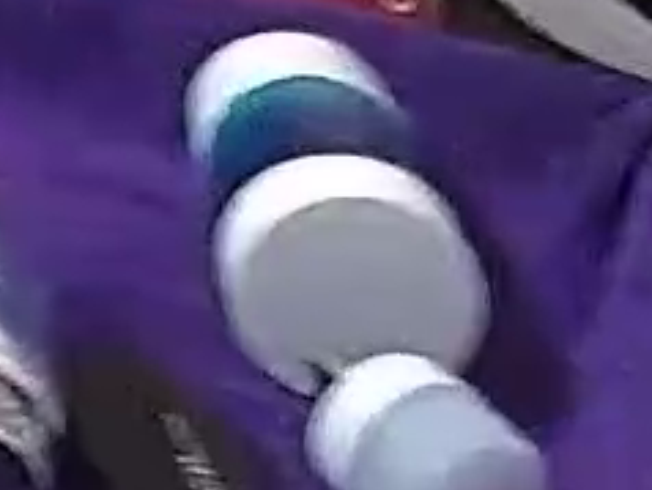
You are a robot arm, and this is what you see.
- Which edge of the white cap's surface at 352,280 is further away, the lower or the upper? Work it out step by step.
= Normal (right, down, forward): (0.09, 0.33, -0.94)
Result: the lower edge
